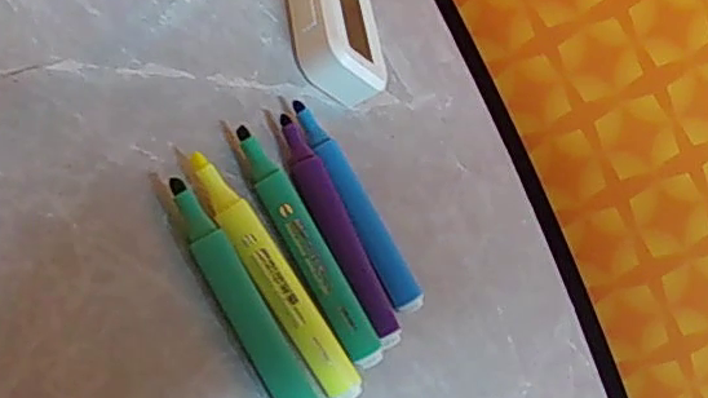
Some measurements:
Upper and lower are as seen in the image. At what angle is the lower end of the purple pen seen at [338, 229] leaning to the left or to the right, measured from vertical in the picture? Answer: 27° right.
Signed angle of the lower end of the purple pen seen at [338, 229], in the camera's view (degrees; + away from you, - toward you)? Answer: -4
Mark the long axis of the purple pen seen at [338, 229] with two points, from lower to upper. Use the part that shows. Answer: [395, 343] and [279, 116]
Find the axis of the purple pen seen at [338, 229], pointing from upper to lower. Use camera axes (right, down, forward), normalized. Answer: (0.46, 0.88, -0.09)
